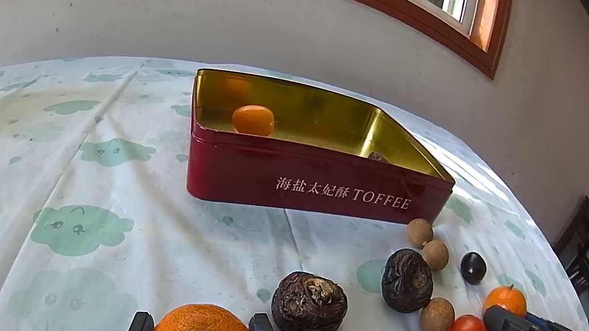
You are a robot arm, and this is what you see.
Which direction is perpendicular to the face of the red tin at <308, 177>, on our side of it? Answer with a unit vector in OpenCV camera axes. [0.25, 0.49, -0.83]
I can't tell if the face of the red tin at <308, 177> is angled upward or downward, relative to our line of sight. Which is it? Downward
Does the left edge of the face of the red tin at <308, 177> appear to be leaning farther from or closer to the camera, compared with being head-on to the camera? Closer to the camera
